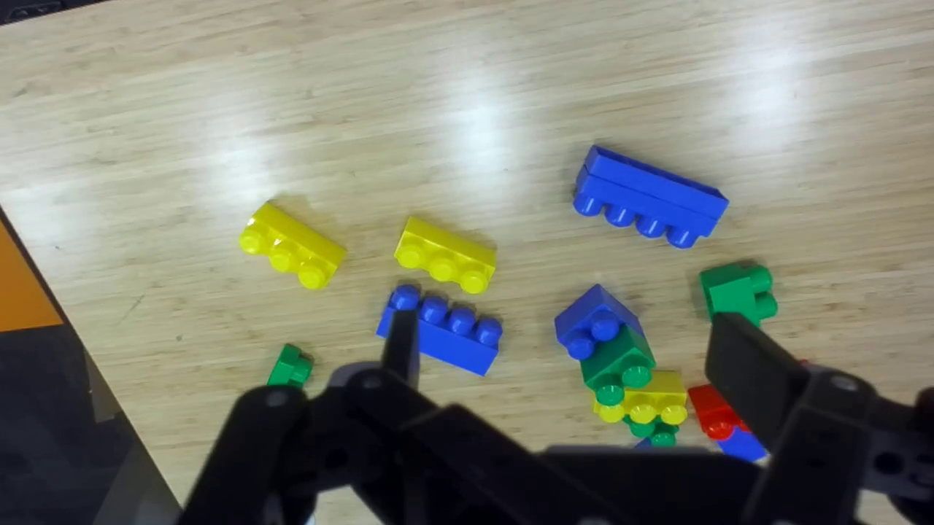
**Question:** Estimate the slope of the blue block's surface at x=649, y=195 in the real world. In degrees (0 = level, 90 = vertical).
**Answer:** 7°

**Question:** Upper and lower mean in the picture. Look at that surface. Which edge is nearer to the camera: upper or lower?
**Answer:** upper

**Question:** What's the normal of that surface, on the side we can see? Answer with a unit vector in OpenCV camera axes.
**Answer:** x=0.01, y=0.37, z=-0.93

